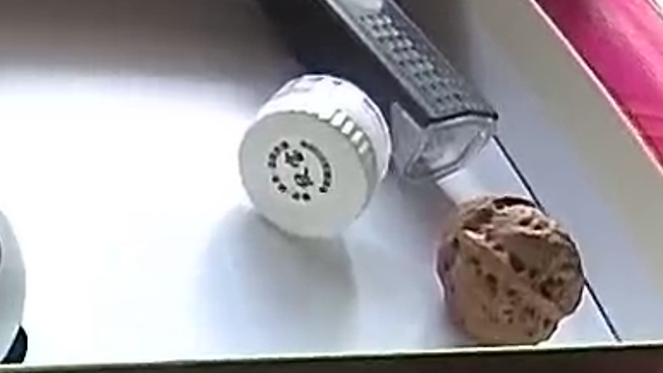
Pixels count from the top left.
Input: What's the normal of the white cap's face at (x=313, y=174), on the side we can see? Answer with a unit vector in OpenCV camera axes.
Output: (-0.30, 0.39, -0.87)
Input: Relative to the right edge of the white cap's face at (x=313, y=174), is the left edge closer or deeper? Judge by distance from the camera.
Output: deeper
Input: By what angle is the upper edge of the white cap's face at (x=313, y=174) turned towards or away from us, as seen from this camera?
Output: towards us by 23°
